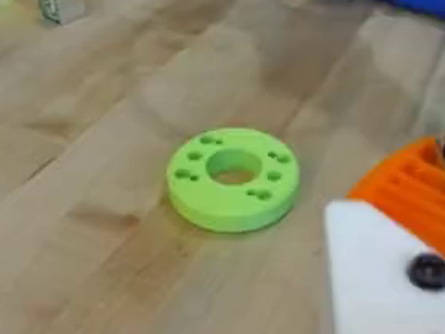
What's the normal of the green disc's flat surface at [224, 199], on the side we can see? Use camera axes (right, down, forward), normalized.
[-0.03, -0.73, -0.68]
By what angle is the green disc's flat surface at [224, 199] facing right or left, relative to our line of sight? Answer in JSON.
{"direction": "left", "degrees": 2}
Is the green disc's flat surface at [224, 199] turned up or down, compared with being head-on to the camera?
up
